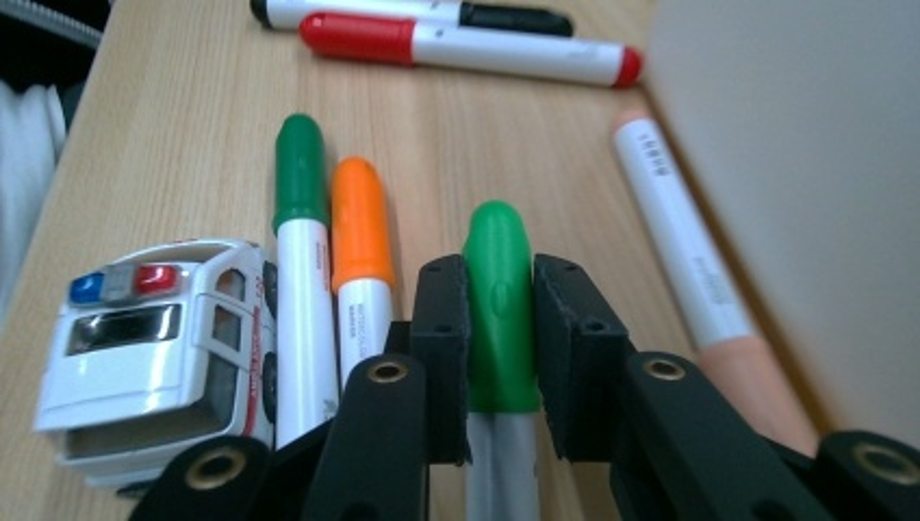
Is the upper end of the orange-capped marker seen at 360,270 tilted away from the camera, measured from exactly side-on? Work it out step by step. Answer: Ends: upper 355,157; lower 367,383
Axis, lower to upper (right, down, forward): [-0.15, -0.85, 0.50]
Result: yes
